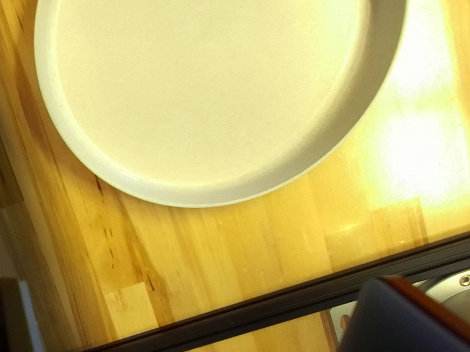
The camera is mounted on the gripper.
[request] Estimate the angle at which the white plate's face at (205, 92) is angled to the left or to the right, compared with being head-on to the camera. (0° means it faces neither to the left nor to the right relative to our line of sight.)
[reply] 15 degrees right
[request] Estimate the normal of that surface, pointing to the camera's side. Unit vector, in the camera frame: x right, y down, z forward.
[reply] [0.30, 0.07, -0.95]
